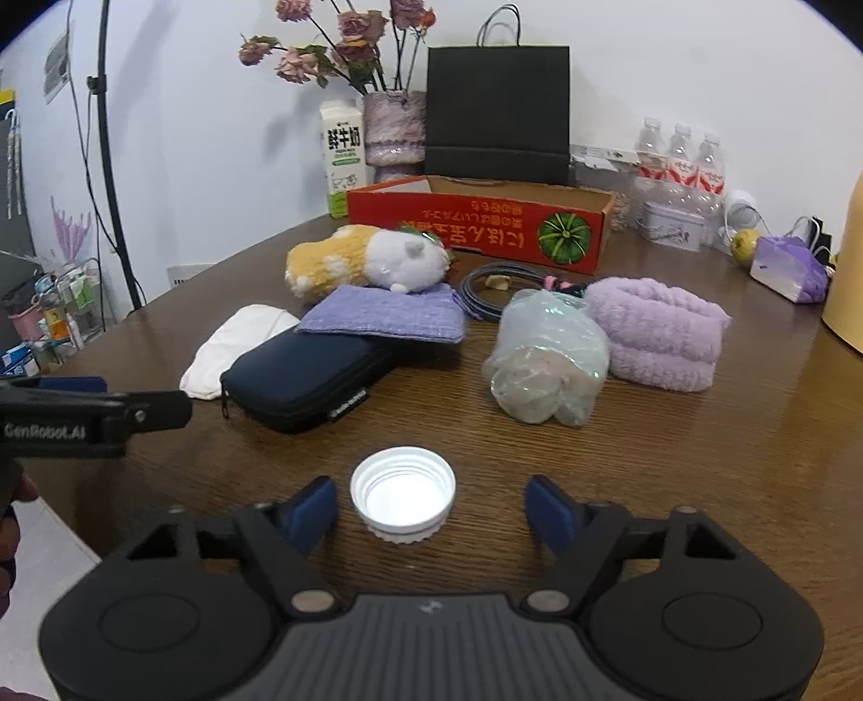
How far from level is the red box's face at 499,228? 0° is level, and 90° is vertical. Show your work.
Normal (right, down, forward): x=-0.45, y=0.48, z=-0.75
Up: x=-0.03, y=-0.87, z=-0.50
Result: 88°
